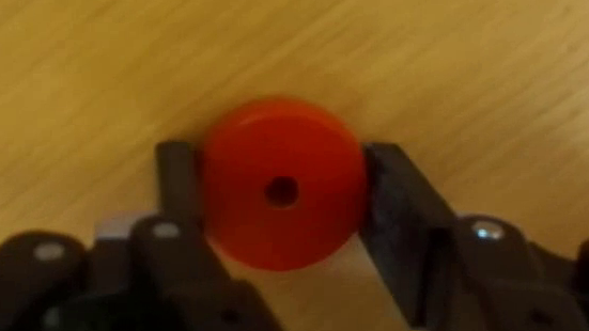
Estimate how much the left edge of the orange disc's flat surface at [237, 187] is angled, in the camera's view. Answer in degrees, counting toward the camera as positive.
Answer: 2
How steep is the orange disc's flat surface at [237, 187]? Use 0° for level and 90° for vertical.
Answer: 6 degrees
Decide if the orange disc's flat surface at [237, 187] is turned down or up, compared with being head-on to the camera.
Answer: down
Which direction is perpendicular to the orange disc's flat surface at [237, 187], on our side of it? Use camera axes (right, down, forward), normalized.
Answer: (0.10, 0.32, -0.94)
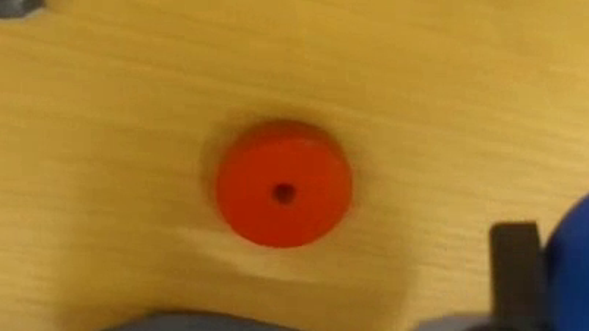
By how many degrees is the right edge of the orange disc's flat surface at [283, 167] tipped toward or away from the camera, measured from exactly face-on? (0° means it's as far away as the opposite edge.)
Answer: away by 1 degree
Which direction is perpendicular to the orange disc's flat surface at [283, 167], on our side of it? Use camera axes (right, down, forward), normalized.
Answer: (0.03, 0.43, -0.90)
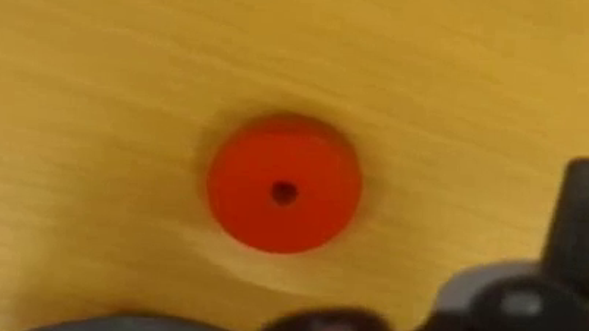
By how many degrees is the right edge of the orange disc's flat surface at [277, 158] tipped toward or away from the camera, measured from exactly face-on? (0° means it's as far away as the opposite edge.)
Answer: toward by 8 degrees
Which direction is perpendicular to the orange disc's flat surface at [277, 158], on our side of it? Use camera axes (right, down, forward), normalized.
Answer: (-0.12, 0.40, -0.91)
